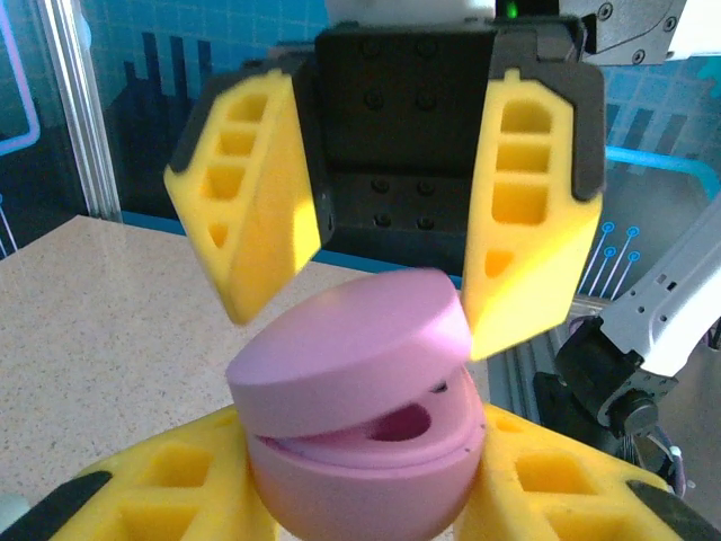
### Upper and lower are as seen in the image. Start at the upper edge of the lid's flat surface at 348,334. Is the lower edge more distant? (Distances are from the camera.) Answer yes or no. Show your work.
Normal (right, down, forward): (-0.32, -0.91, -0.27)
Result: no

